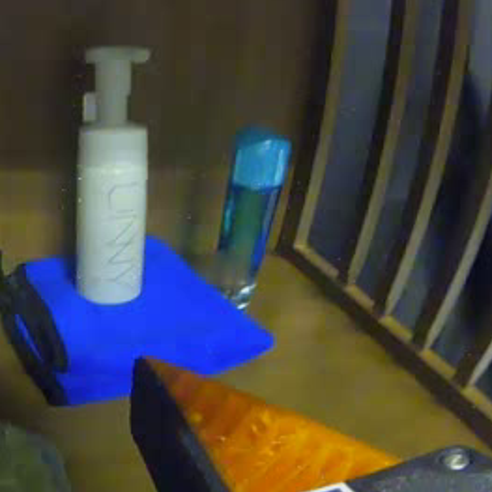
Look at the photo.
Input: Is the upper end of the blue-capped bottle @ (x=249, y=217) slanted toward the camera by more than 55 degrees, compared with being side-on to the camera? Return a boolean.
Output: False
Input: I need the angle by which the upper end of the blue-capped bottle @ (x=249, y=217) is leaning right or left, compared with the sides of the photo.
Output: Right by 14 degrees
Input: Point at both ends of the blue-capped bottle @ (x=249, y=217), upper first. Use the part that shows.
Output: (x=268, y=130) and (x=225, y=303)
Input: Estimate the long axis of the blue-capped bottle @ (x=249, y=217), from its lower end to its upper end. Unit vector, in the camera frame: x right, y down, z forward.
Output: [0.18, -0.80, -0.57]
